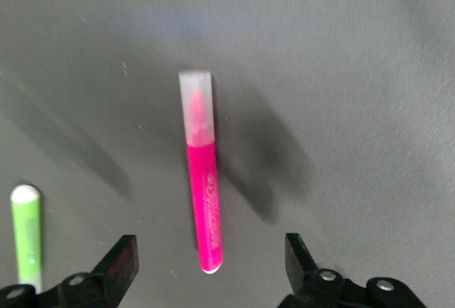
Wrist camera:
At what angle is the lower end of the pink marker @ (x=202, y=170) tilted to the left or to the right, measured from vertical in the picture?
5 deg to the right.
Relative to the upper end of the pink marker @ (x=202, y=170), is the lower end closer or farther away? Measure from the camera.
Farther away.
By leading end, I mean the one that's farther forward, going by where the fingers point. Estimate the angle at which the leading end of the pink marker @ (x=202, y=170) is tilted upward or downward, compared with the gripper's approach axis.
70 deg downward.
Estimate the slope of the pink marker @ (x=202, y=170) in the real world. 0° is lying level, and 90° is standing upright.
2 deg.
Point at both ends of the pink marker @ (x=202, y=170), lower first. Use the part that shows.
(x=210, y=273) and (x=194, y=71)
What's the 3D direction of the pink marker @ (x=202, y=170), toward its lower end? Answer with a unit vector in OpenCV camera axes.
x=0.03, y=0.90, z=0.43
